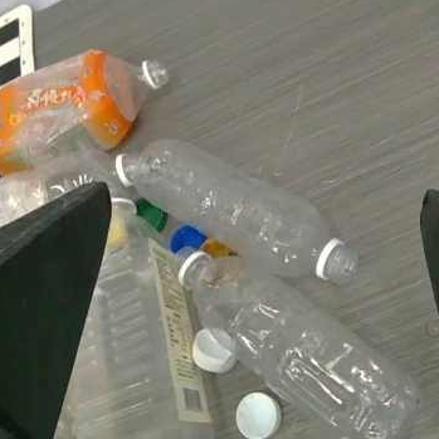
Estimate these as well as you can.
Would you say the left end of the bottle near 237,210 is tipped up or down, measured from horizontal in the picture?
up

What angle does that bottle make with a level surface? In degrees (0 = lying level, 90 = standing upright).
3 degrees

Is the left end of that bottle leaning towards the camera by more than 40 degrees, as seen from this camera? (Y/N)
N

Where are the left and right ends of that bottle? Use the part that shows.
121,149 and 354,272

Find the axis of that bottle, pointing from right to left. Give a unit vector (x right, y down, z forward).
(-0.77, -0.43, 0.47)

